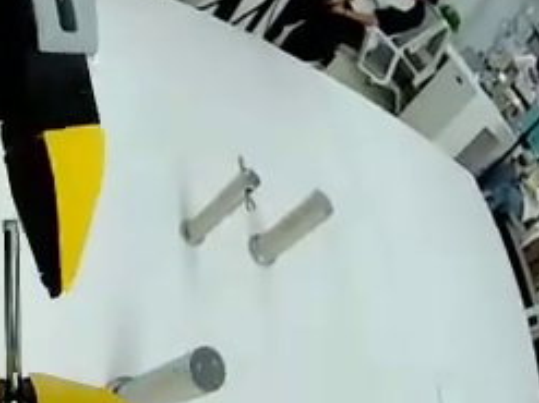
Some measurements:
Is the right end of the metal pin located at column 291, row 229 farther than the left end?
Nope.
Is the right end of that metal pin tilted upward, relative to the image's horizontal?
Yep.
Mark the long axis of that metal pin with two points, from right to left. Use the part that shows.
column 328, row 199 and column 253, row 258
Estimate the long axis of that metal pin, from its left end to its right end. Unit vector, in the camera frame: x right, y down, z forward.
(0.67, -0.54, -0.52)
